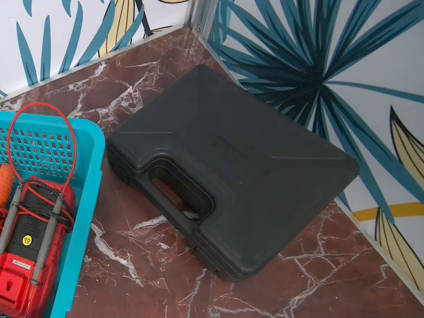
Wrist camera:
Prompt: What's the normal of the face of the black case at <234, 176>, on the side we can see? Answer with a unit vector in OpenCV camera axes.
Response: (0.28, -0.53, -0.80)

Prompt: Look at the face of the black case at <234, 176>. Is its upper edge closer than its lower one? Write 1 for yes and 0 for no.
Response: 0

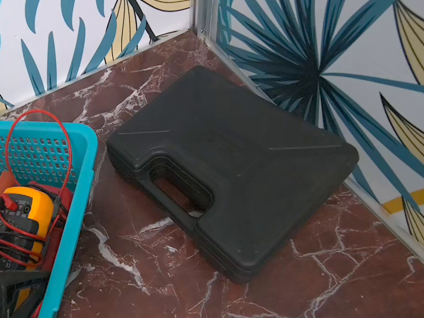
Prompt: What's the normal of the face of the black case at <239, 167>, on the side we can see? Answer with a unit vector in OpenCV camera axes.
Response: (0.08, -0.57, -0.82)

